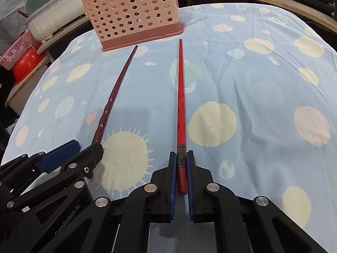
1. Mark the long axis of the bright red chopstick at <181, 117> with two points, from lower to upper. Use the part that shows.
<182, 195> and <180, 39>
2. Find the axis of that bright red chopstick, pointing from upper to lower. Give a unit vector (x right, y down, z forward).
(-0.04, 0.81, -0.59)
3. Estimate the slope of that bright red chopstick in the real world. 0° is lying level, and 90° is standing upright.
2 degrees
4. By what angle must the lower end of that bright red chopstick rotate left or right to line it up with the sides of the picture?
turn it 1 degree left
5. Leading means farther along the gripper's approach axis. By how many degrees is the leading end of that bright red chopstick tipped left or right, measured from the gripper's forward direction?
1 degree left
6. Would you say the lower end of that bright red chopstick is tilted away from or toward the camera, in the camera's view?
toward
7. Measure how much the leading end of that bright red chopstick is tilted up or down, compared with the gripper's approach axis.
36 degrees up
